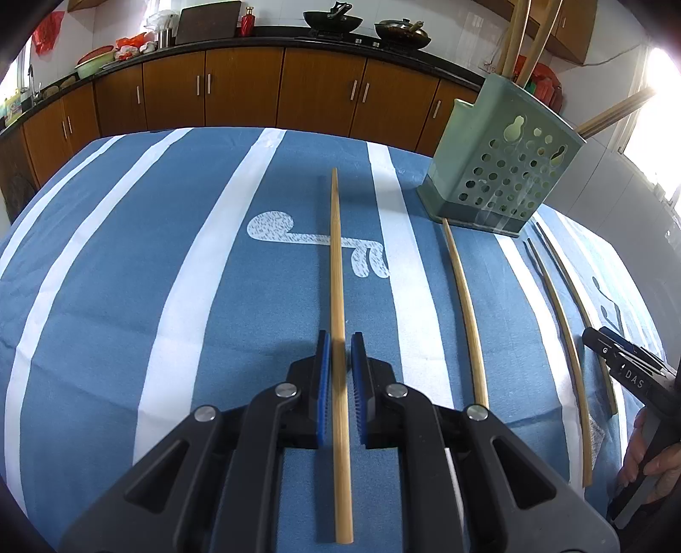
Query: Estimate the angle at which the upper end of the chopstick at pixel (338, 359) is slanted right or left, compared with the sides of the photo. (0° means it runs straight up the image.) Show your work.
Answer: Ends: upper (333, 168); lower (344, 544)
Result: 2 degrees left
